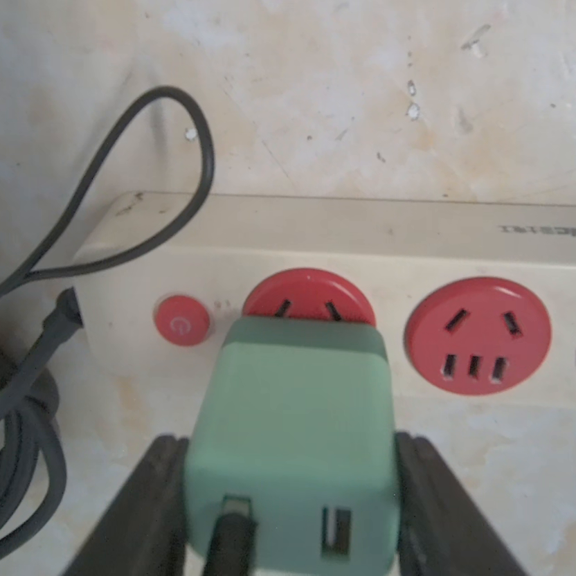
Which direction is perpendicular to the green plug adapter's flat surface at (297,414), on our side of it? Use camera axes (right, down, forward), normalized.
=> (-0.01, -0.77, -0.64)
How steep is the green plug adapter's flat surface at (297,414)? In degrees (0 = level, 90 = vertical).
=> 88°.
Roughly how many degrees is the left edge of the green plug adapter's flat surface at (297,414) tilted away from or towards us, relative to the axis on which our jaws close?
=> 1° away from us.
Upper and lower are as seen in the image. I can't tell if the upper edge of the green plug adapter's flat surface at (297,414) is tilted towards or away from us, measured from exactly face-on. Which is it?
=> Away from us.
